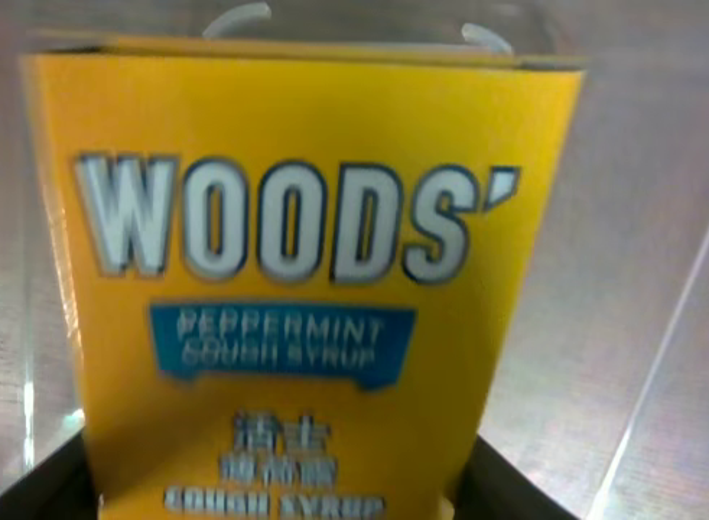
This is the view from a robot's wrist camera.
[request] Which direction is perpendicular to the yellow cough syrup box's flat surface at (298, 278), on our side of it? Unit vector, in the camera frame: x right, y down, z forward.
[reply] x=0.17, y=0.30, z=-0.94
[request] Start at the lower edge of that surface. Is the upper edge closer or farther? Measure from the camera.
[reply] Closer.
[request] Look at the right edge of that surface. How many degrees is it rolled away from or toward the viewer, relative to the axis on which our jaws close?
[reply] Toward the viewer by 1 degree.
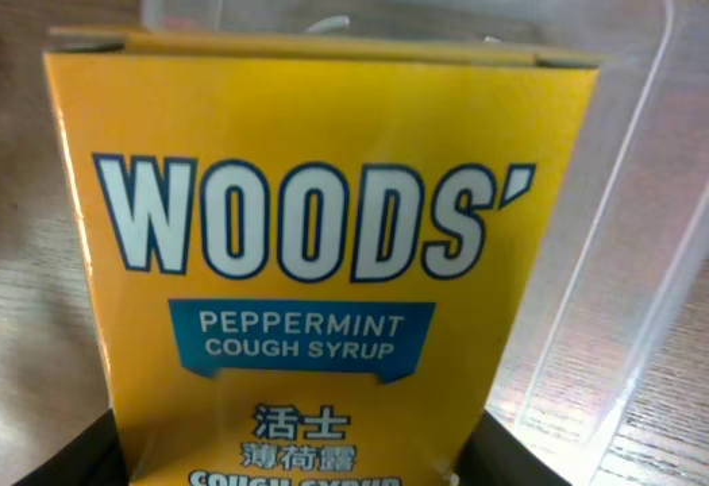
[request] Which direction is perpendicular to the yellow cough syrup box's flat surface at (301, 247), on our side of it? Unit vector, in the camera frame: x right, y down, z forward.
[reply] x=0.16, y=0.42, z=-0.89
